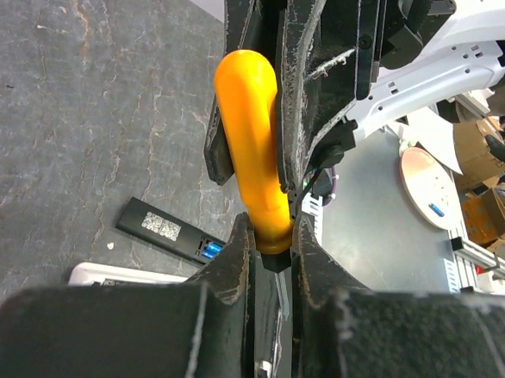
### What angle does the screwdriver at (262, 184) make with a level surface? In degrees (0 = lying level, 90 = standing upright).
43 deg

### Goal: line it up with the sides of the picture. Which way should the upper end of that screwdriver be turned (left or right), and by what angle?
turn it 10 deg right

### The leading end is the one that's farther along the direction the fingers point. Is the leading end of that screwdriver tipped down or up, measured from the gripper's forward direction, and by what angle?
75 deg up

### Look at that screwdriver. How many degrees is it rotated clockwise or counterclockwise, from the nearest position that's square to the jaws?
7 deg counterclockwise

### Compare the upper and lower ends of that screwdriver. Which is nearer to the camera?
upper

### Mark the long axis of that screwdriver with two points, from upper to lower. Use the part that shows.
(237, 50) and (287, 318)

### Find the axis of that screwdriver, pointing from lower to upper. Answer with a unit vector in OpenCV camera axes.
x=-0.17, y=-0.80, z=-0.57

